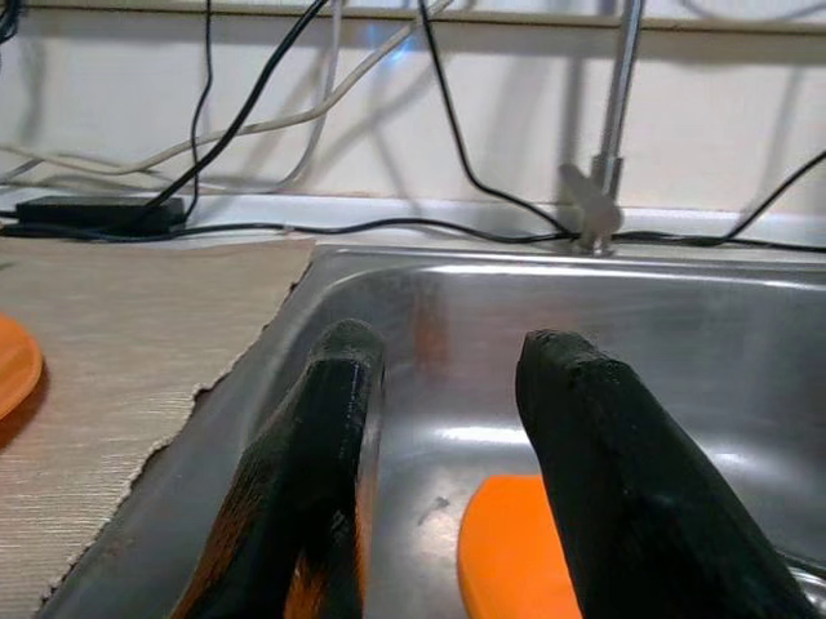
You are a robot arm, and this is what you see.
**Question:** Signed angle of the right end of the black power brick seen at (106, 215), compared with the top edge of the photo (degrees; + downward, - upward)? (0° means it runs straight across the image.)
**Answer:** 6

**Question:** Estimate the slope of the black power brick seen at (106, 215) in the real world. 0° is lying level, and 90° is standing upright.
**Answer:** 5 degrees.

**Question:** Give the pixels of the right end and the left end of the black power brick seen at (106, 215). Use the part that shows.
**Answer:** (183, 224) and (15, 206)

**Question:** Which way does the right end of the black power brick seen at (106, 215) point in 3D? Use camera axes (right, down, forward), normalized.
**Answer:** (0.99, 0.10, 0.07)

